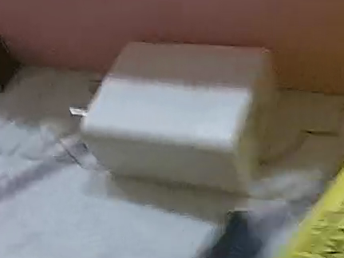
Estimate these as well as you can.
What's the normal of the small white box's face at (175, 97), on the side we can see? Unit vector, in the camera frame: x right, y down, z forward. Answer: x=-0.33, y=-0.59, z=-0.74
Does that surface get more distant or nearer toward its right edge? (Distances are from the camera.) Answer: nearer
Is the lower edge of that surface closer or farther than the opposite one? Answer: closer
